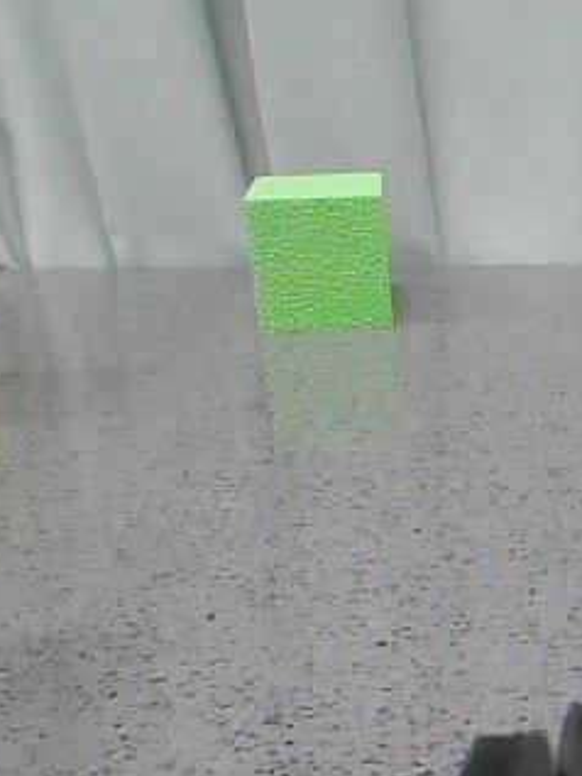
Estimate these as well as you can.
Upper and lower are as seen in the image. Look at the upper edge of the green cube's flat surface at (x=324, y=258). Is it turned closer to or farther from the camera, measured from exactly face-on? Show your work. Normal (right, down, forward): [-0.03, 0.37, -0.93]
Result: Closer.
